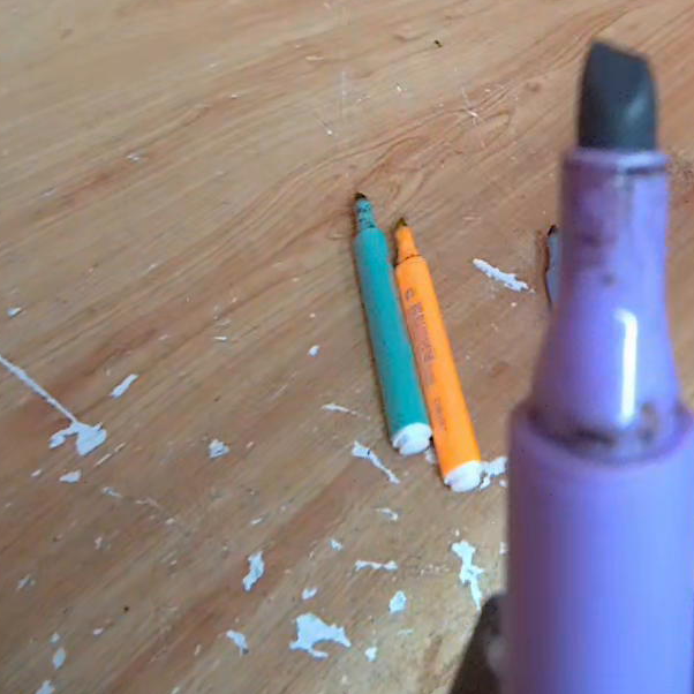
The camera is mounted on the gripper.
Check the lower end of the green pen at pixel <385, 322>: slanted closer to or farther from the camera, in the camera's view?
closer

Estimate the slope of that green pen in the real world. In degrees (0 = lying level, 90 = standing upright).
0°

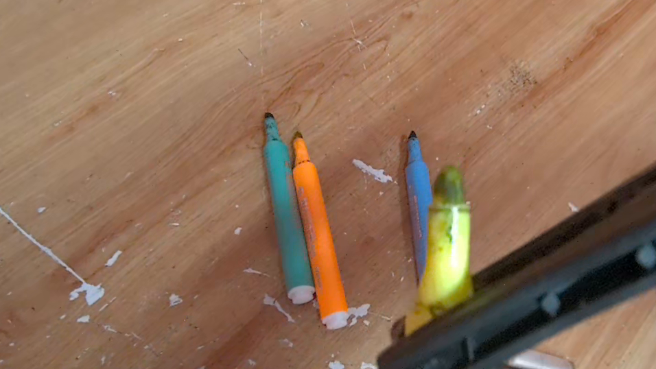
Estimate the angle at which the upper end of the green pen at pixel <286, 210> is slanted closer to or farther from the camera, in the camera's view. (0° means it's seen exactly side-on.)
28° farther

